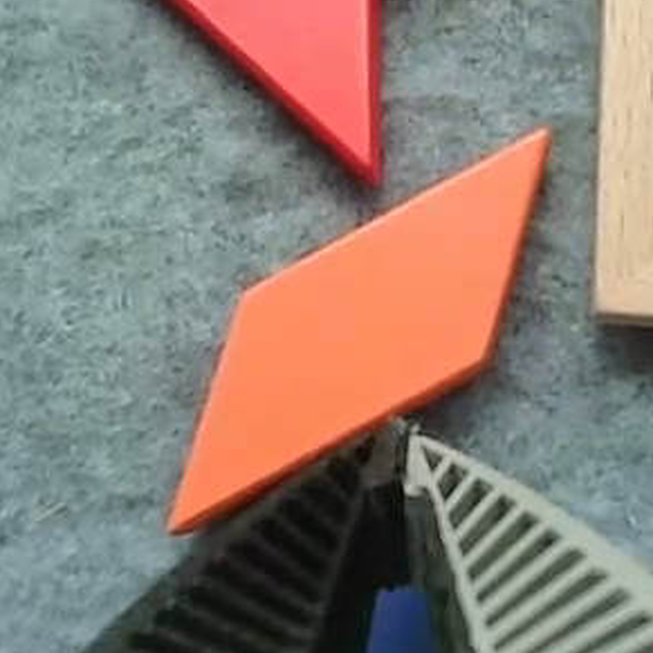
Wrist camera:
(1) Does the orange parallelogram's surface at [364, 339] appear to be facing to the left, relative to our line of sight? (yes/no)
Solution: Yes.
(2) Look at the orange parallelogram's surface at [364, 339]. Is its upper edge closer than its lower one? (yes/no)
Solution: No.
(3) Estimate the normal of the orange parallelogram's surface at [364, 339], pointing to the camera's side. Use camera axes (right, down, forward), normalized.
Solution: (-0.24, -0.20, -0.95)
